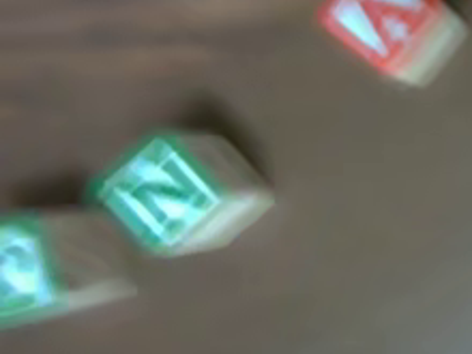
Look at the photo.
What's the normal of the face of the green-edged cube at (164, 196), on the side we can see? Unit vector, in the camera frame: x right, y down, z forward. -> x=-0.48, y=0.03, z=-0.88
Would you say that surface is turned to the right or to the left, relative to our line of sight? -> Left.
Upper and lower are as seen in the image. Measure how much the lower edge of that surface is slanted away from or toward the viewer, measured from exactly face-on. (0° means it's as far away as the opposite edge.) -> 4 degrees away.
